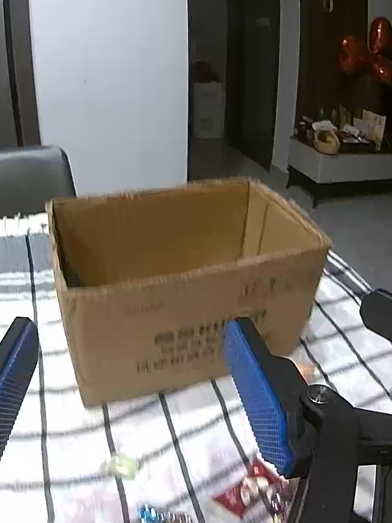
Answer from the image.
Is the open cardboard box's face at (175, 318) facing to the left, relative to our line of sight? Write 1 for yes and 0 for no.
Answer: 0
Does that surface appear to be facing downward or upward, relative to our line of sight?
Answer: Down.
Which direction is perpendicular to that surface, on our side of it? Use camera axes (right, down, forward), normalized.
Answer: [0.37, 0.58, -0.73]
